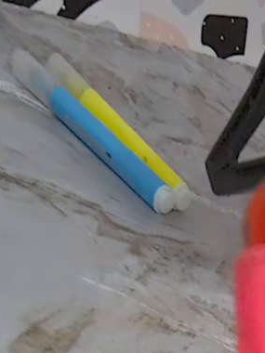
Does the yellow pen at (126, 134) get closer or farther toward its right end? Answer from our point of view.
closer
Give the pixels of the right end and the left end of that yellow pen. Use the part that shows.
(193, 199) and (49, 58)
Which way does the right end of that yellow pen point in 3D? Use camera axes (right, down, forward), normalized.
(0.58, 0.47, -0.67)
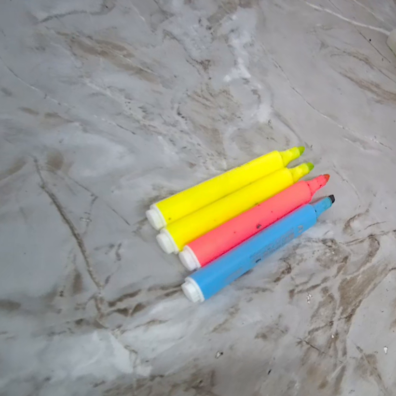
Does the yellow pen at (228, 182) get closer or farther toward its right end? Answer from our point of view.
farther
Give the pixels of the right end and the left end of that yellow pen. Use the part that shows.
(304, 147) and (148, 220)
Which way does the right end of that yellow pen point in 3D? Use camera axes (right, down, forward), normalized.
(0.84, -0.42, 0.33)
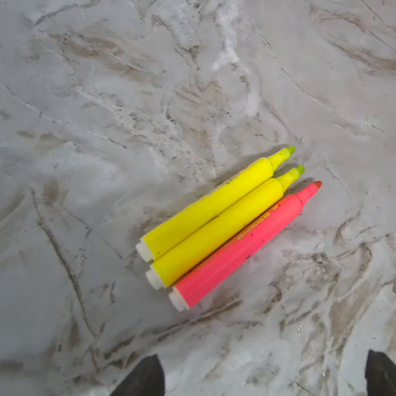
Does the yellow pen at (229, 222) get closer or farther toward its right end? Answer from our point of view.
farther
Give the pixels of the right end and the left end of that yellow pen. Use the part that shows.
(302, 165) and (150, 284)
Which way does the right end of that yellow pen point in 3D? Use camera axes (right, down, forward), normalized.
(0.81, -0.54, 0.23)
